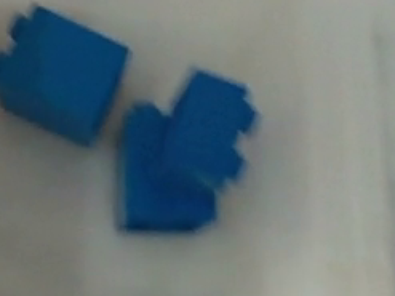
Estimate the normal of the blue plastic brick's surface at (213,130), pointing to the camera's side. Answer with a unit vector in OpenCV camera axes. x=0.23, y=-0.26, z=-0.94
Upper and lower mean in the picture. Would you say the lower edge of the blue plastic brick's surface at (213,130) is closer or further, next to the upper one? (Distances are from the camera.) Closer
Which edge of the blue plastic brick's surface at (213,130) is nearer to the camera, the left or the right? The left edge
